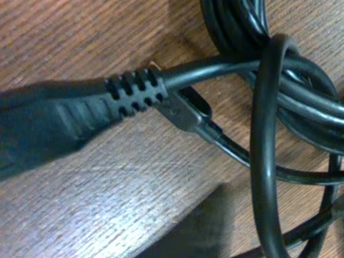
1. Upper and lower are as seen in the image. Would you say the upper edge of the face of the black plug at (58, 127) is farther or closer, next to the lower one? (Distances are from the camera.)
Closer
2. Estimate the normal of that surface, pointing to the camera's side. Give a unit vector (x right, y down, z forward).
[0.20, 0.40, -0.89]
